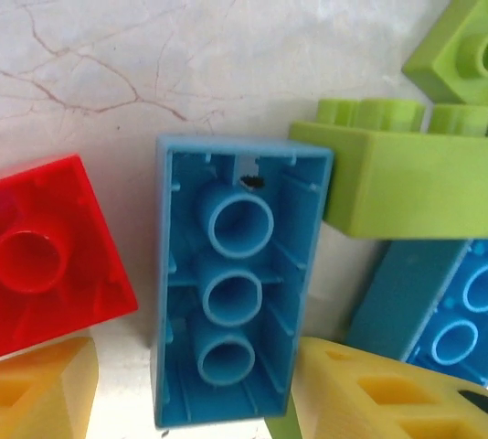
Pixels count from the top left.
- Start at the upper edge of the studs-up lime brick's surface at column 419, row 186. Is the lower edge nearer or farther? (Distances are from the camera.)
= Farther.
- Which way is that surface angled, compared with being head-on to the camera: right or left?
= Right.
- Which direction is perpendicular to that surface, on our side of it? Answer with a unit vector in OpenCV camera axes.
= x=0.27, y=0.32, z=-0.91
